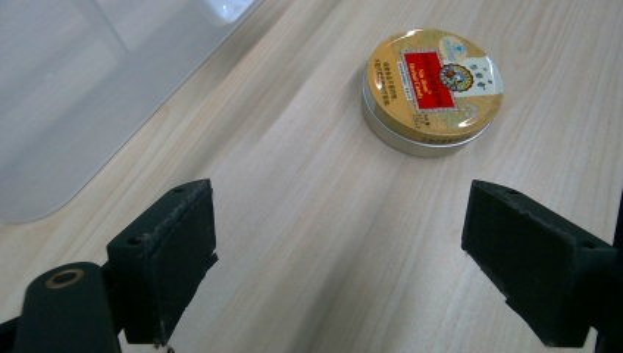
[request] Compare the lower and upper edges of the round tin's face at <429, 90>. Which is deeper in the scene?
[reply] upper
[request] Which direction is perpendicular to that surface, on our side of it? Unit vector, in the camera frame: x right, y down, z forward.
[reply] (0.01, -0.40, -0.92)
